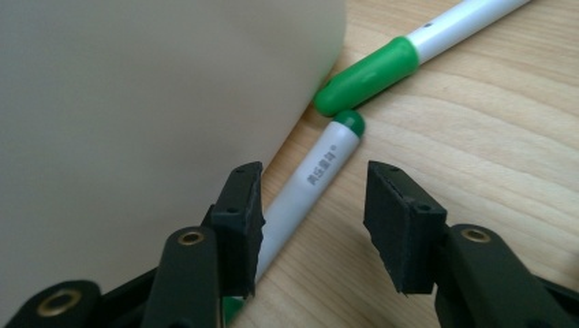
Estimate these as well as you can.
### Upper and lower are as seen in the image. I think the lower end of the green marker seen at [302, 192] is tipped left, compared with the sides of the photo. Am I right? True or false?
true

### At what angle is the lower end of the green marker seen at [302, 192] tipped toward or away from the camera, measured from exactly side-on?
toward by 3 degrees

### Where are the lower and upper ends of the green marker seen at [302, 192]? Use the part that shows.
[248, 275] and [355, 111]

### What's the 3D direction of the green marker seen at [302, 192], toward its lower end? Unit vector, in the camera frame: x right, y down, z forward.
[-0.55, 0.83, -0.09]

